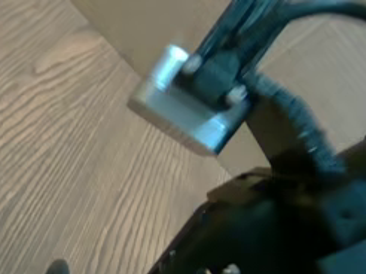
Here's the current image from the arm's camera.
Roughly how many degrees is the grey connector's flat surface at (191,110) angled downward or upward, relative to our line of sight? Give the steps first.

Normal (right, down, forward): [0.01, 0.11, -0.99]
Result: down by 4°

